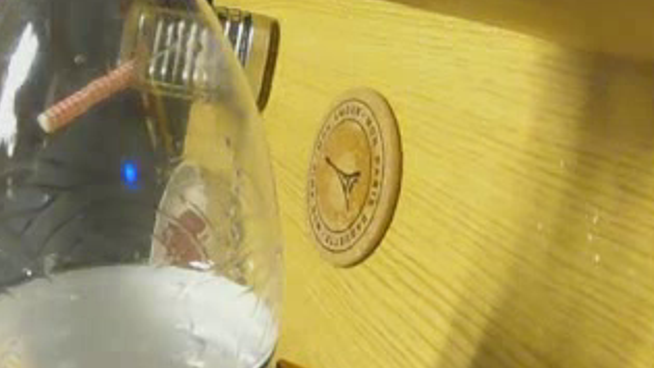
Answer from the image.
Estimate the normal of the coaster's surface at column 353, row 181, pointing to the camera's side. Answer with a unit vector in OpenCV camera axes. [-0.88, -0.11, -0.45]
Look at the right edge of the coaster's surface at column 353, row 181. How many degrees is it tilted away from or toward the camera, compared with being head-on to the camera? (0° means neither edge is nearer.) toward by 61°
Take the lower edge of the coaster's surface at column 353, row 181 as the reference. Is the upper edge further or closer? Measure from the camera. further
